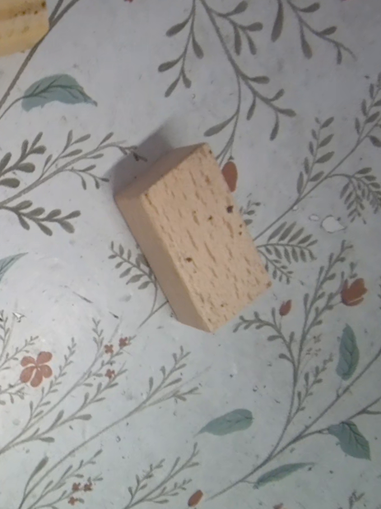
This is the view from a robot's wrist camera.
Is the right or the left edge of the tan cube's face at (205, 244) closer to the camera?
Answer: Left
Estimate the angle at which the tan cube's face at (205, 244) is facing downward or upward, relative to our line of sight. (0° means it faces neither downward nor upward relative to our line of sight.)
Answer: Down by 8 deg
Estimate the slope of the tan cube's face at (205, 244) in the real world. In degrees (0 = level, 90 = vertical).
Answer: 0 deg
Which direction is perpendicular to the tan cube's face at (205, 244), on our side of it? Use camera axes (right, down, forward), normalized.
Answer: [0.68, 0.11, -0.72]
